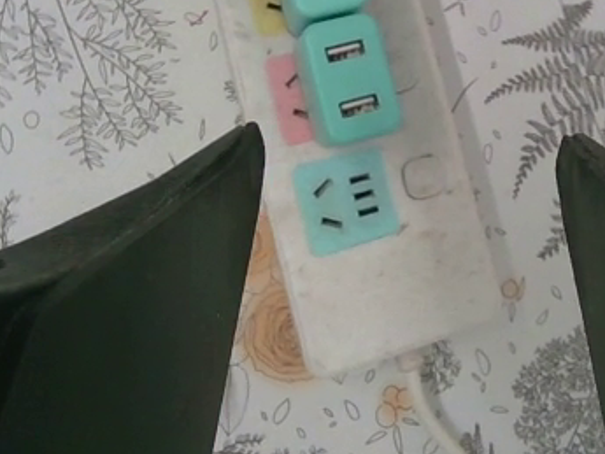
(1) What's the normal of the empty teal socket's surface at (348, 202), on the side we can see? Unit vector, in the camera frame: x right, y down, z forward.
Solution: x=0.05, y=0.09, z=-0.99
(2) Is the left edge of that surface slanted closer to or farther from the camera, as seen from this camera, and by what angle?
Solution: 7° closer to the camera
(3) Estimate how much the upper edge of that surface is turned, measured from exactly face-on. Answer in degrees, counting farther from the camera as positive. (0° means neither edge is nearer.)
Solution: -3
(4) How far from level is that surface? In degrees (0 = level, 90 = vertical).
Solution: 0°
